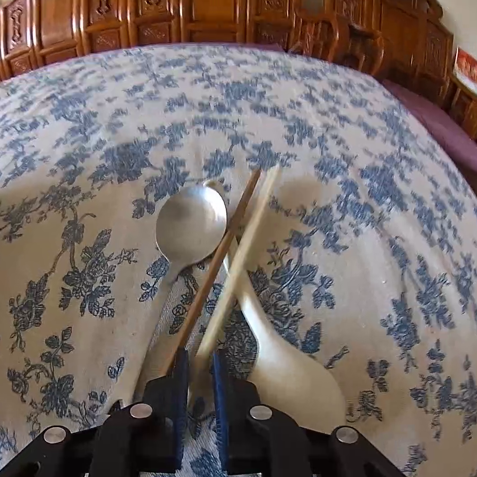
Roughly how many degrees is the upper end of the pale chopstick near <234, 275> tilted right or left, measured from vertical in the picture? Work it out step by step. Ends: upper <275, 163>; lower <190, 386>
Result: Right by 21 deg
